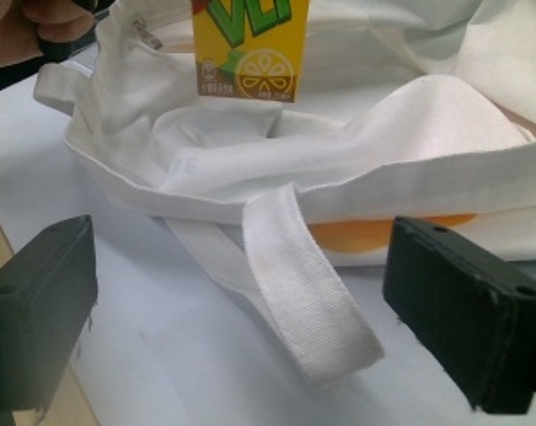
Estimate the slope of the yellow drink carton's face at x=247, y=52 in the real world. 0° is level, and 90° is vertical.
88 degrees

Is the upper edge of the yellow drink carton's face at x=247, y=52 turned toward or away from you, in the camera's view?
Toward me

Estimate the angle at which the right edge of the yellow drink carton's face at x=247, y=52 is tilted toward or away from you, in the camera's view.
Toward me by 7 degrees

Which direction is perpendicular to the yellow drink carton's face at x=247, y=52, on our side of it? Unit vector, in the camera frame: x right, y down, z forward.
[-0.09, 0.71, -0.69]

